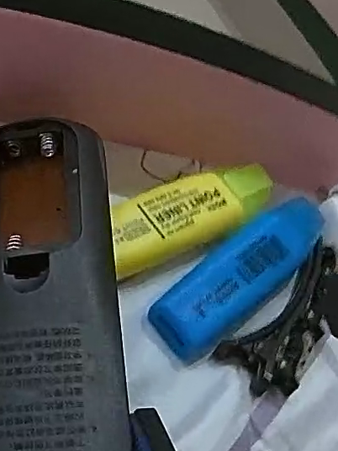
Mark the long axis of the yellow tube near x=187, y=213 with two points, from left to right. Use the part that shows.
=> x=104, y=249 and x=269, y=178
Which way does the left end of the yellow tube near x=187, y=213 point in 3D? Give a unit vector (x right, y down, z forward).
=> [-0.67, 0.29, -0.68]
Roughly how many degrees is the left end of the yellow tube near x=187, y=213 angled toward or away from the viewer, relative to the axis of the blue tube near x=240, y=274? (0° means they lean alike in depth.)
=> 0°
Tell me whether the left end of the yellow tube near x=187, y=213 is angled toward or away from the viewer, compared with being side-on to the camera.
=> Toward the viewer
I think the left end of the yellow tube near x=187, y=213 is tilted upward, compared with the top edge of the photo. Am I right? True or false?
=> False
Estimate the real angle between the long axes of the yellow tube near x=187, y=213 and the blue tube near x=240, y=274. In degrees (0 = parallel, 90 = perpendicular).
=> 7°
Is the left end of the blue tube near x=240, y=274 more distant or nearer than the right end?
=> Nearer
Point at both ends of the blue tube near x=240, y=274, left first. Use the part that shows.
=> x=163, y=341 and x=315, y=205
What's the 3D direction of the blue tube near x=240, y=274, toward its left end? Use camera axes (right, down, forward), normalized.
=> [-0.61, 0.40, -0.68]
